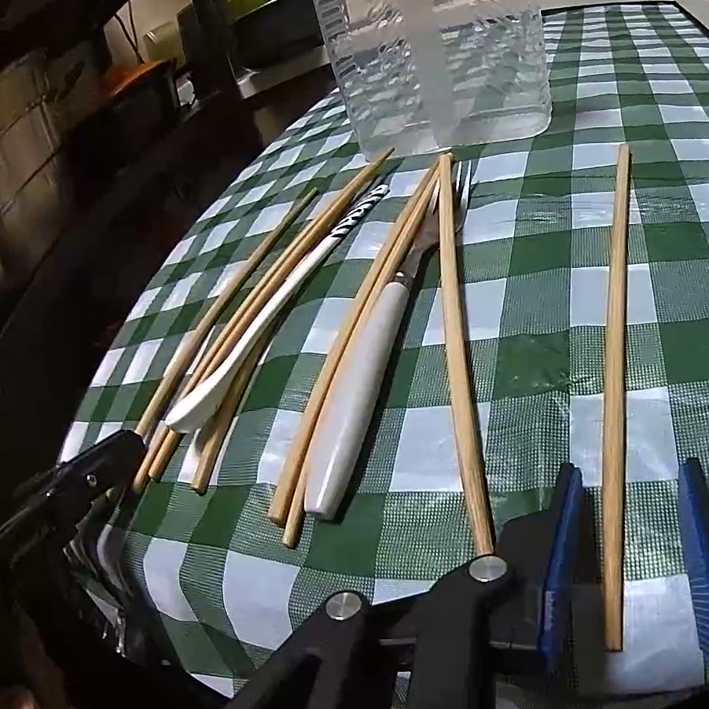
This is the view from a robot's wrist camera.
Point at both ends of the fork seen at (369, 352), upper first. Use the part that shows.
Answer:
(448, 198) and (310, 514)
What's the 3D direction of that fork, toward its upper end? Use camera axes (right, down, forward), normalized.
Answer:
(0.36, -0.73, 0.59)
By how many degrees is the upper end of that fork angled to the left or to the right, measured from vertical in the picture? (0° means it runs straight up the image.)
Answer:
24 degrees right
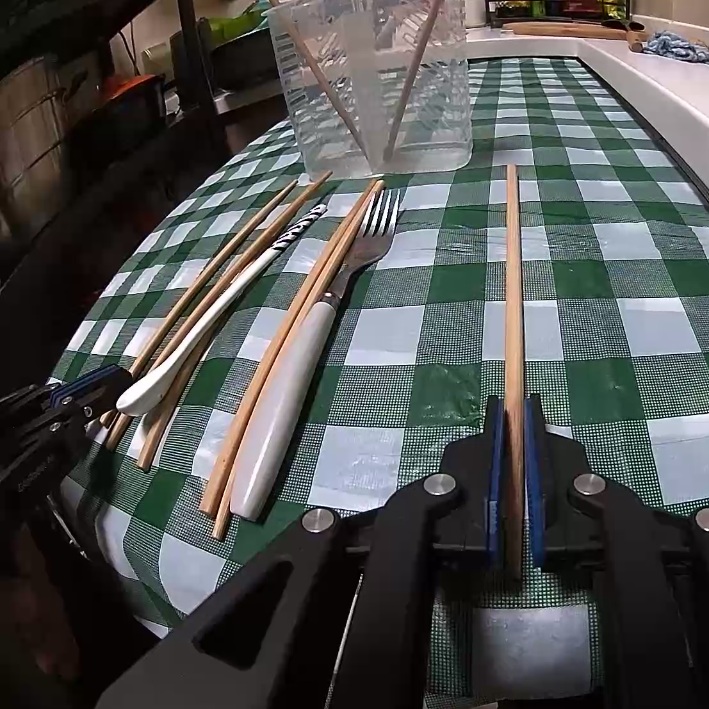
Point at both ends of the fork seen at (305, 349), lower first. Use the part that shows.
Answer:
(234, 513) and (400, 195)
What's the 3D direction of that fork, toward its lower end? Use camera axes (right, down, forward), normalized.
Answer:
(-0.33, 0.74, -0.59)
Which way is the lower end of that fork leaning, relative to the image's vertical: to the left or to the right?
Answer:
left
